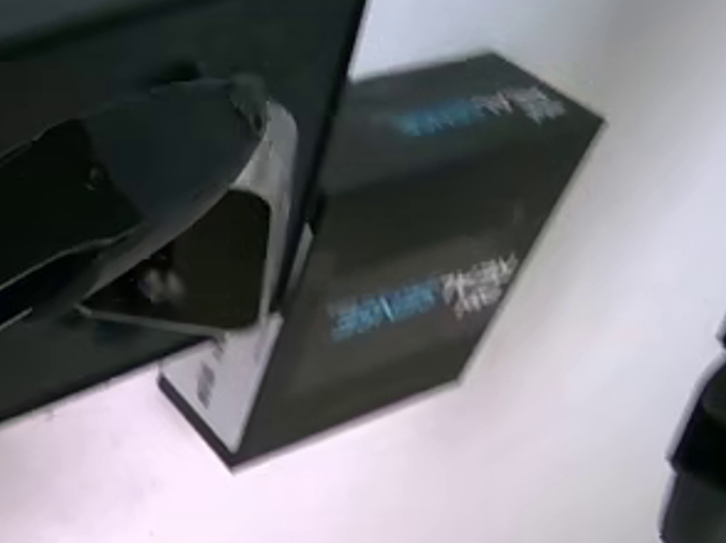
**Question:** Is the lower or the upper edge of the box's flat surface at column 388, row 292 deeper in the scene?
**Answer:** The lower edge.

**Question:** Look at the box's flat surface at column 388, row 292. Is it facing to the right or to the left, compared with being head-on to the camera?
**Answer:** To the right.

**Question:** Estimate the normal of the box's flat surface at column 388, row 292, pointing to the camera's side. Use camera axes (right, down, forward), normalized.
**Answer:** [0.64, 0.59, -0.49]

